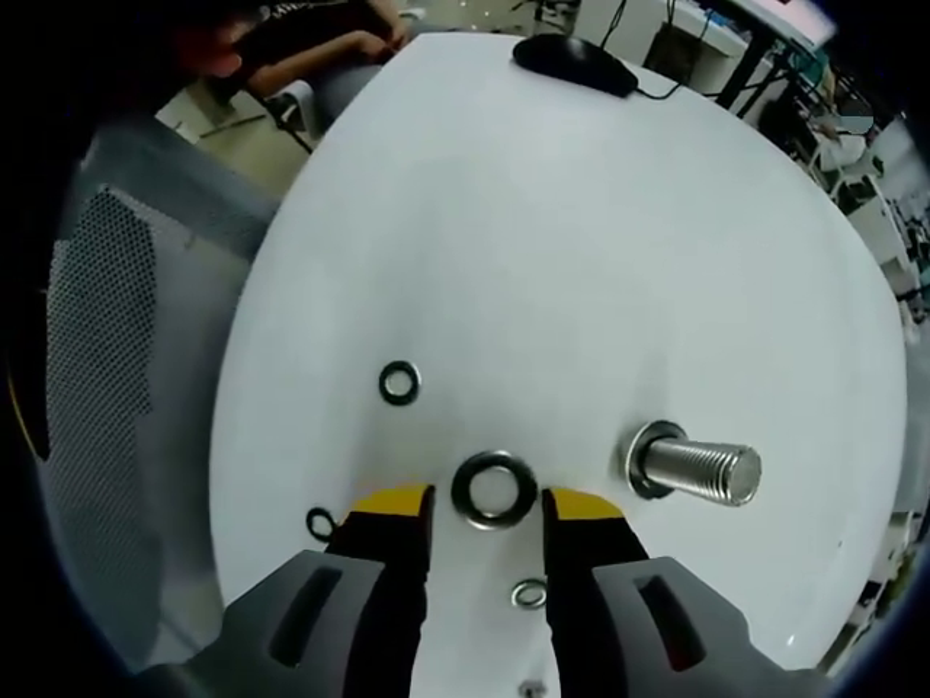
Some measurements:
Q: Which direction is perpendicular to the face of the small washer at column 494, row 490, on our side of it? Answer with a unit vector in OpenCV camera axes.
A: (-0.05, -0.19, -0.98)
